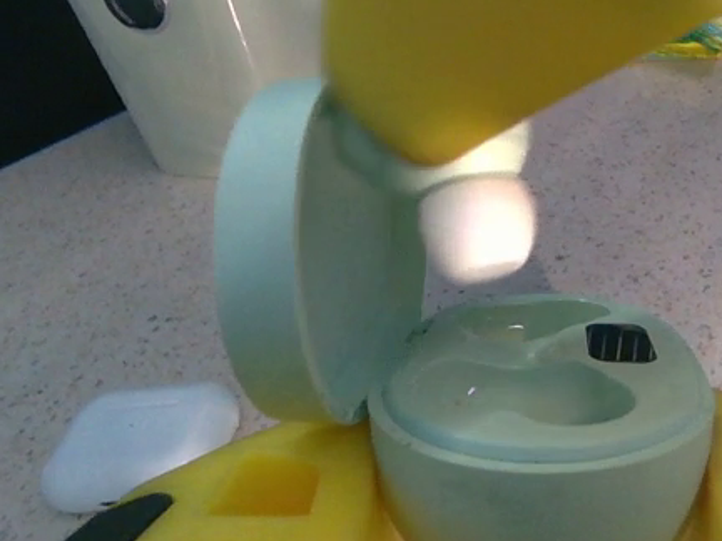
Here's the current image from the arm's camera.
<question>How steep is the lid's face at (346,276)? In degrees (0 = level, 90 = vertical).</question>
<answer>88°</answer>
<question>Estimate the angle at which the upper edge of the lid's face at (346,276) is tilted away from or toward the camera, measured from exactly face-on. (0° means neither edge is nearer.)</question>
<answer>Away by 5°</answer>
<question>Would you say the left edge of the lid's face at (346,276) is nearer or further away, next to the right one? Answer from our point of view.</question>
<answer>Nearer</answer>
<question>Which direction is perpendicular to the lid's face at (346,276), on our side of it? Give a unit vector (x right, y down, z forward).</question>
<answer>[0.95, -0.03, -0.31]</answer>
